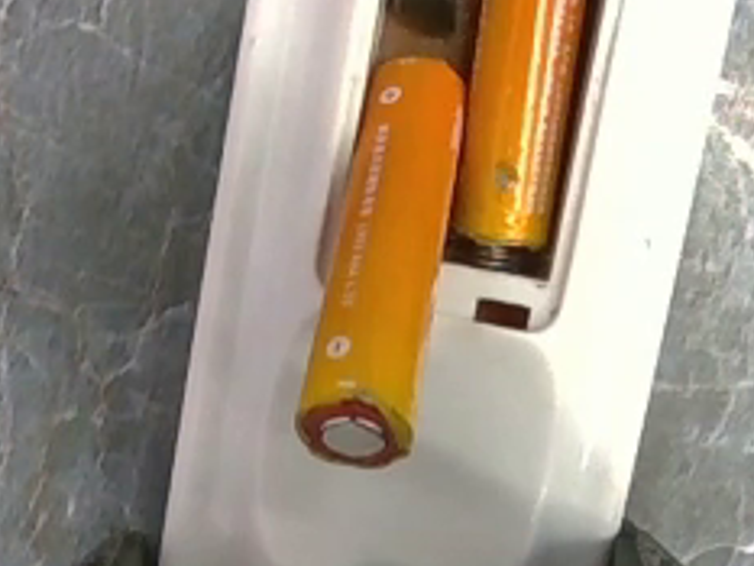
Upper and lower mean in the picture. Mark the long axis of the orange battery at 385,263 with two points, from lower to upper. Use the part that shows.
347,464 and 425,57
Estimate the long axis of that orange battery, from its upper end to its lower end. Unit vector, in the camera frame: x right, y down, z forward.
(-0.16, 0.82, -0.55)
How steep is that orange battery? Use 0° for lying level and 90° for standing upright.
38°
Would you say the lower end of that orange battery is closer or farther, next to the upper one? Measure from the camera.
Closer
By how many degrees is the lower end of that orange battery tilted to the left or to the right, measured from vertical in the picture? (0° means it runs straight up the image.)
Left by 11°
